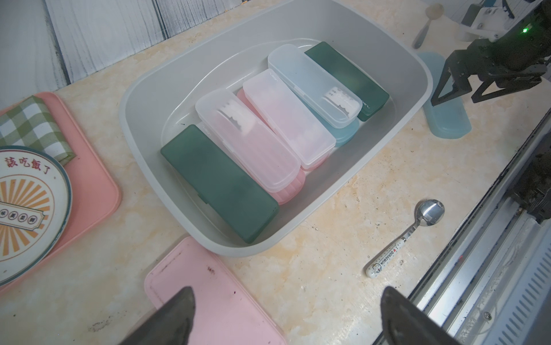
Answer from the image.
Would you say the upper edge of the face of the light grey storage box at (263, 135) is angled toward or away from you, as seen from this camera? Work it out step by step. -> Normal (right, down, forward): (0.05, -0.42, -0.91)
Result: away
